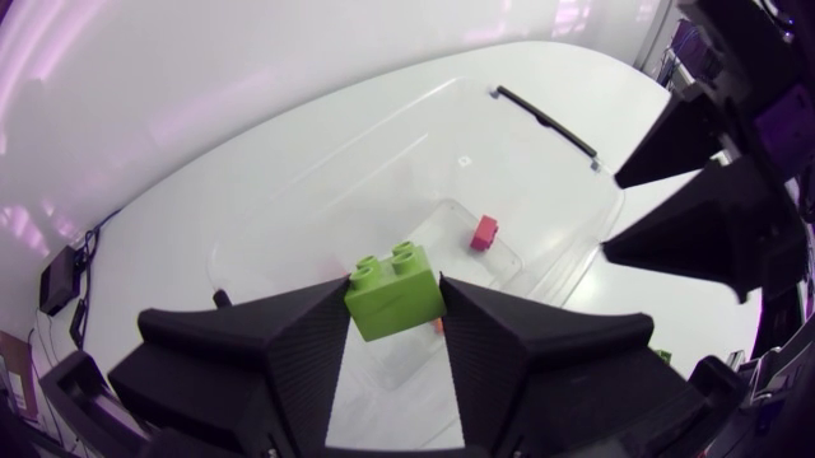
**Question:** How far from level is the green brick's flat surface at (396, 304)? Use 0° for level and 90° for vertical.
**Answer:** 36 degrees

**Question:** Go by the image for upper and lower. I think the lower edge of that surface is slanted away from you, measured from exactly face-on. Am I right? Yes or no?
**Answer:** Yes

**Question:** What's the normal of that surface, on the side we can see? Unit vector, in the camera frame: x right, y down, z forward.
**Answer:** (0.10, 0.17, -0.98)

